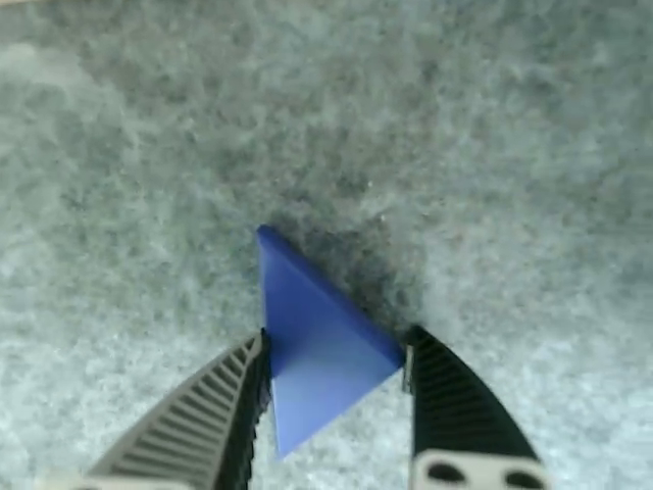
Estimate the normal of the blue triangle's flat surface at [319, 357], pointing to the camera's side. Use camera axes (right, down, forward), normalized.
x=-0.12, y=0.33, z=-0.94
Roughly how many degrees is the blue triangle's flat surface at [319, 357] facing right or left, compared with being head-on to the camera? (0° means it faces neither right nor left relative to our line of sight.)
left by 9°
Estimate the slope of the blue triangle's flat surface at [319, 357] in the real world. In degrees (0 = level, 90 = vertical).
7°
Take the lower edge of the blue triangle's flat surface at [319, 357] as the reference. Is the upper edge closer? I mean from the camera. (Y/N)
Y
